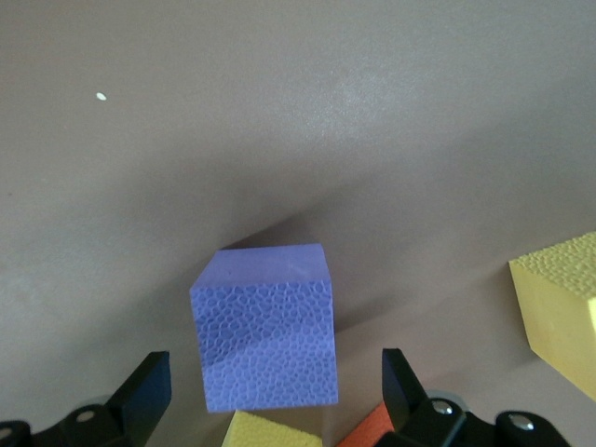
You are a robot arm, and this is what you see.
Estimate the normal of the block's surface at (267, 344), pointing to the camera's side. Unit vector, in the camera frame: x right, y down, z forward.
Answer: x=0.00, y=0.16, z=-0.99
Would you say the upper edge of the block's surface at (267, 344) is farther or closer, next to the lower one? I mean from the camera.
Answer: Closer
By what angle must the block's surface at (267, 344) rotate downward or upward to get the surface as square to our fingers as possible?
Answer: Turn it 3 degrees upward
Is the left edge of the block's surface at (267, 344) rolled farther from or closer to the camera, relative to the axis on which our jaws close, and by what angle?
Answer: 0 degrees
